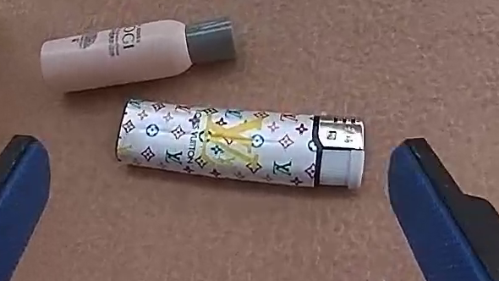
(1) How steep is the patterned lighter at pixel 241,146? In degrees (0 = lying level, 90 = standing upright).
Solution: 0 degrees.
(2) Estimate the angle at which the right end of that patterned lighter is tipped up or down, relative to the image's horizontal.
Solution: 5 degrees down.
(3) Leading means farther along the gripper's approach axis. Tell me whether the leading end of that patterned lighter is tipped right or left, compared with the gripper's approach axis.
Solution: Left.
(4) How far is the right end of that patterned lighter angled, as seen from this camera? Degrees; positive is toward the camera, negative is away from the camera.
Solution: 12
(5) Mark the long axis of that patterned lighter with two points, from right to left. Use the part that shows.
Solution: 364,154 and 118,132
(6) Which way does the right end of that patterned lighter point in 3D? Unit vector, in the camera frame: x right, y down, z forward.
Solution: (0.98, 0.08, -0.18)
